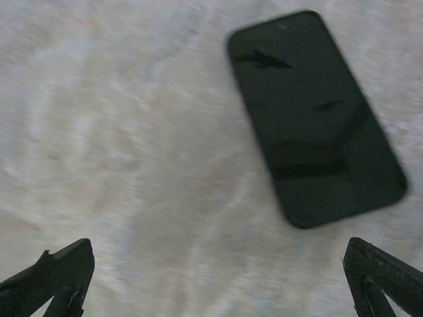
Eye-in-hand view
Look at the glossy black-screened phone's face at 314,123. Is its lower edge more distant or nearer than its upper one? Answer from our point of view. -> nearer
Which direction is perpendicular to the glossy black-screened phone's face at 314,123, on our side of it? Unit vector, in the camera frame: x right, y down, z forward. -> x=-0.16, y=-0.31, z=-0.94
